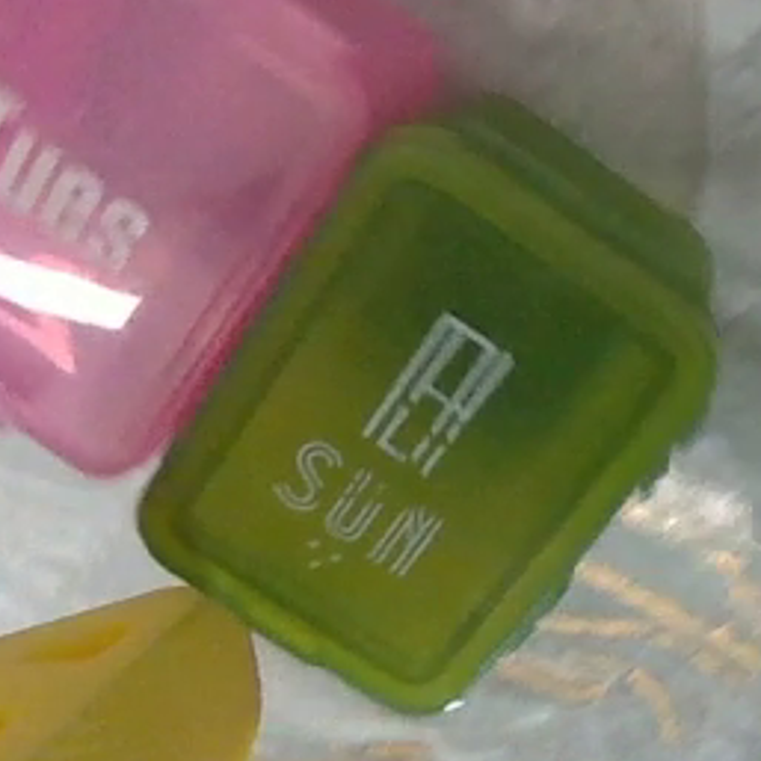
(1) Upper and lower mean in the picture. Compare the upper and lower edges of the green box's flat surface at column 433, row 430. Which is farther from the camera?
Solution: lower
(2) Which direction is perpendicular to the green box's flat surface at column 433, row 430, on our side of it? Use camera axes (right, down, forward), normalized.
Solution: (-0.27, 0.42, -0.86)
